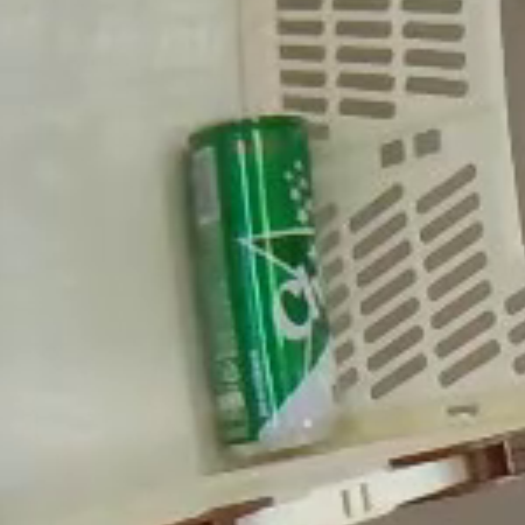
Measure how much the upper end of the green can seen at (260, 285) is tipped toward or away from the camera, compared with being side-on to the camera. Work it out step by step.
Ends: upper (239, 120); lower (288, 449)
Axis, lower to upper (right, down, forward): x=-0.17, y=-0.98, z=0.10
Result: 5 degrees away
